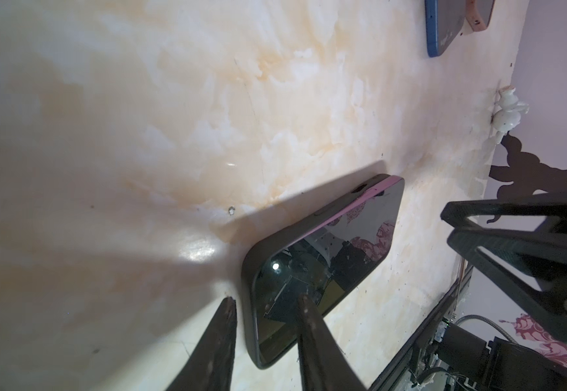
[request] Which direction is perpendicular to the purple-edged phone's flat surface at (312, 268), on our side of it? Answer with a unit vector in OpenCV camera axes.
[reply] x=0.66, y=0.25, z=-0.71
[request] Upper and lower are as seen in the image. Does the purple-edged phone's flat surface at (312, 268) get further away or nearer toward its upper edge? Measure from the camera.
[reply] Nearer
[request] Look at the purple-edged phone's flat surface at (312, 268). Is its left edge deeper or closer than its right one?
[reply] Closer
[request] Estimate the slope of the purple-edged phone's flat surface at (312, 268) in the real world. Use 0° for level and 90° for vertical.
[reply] 2 deg
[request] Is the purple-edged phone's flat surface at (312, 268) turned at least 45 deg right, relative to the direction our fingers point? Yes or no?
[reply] No
